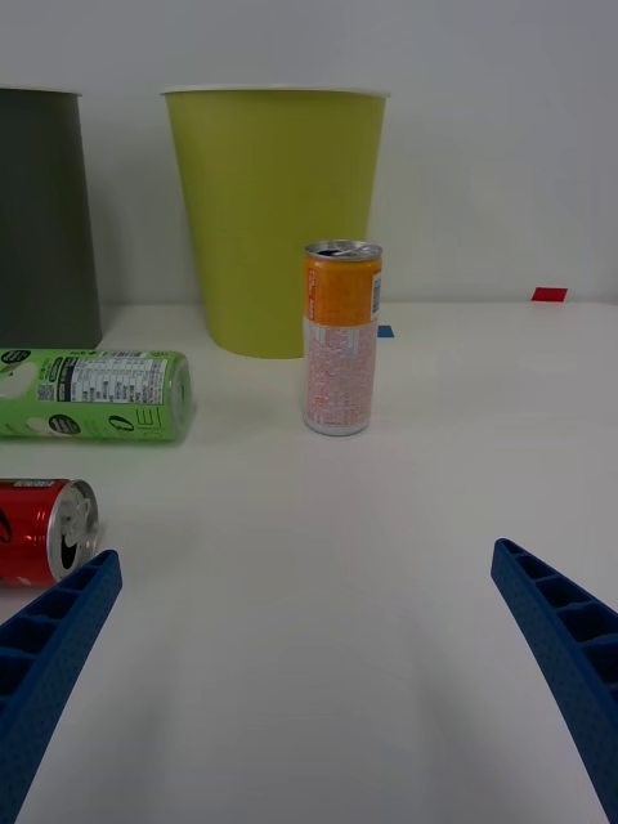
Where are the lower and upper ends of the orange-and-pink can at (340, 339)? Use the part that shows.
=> (335, 435) and (346, 240)
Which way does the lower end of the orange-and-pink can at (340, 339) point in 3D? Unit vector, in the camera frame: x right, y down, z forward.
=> [-0.02, 0.86, 0.51]
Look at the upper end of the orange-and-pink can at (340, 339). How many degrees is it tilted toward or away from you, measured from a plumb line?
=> 0°
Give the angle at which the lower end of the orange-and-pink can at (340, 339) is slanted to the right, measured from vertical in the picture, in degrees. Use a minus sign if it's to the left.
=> -3
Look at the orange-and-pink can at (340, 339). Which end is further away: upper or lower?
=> the lower end
